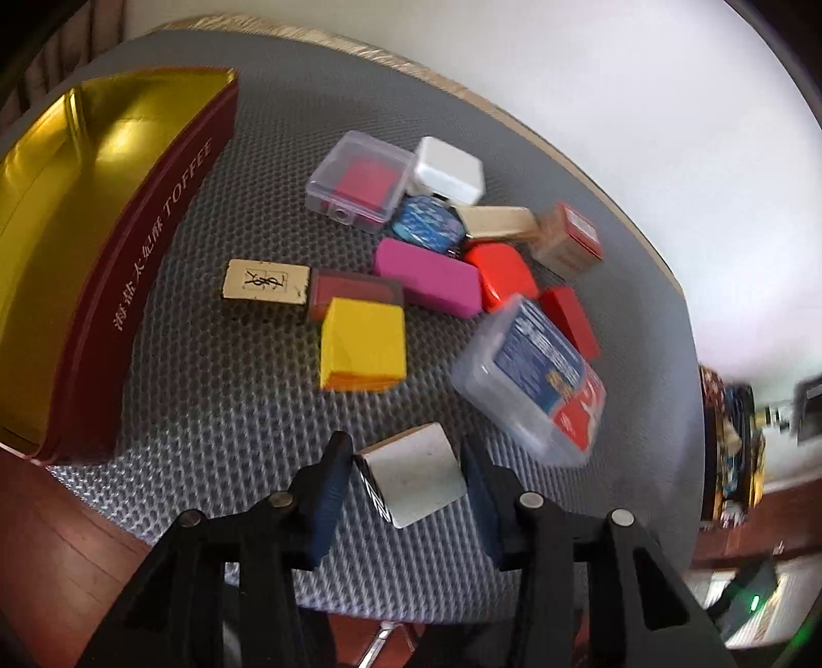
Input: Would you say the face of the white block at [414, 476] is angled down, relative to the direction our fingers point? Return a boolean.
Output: false
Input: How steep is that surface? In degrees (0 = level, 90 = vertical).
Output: 17 degrees
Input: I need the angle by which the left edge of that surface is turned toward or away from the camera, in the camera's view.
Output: 9 degrees toward
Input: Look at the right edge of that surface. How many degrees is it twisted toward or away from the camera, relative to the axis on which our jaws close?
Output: 6 degrees away
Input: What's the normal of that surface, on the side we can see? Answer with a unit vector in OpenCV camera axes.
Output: (0.14, -0.39, -0.91)
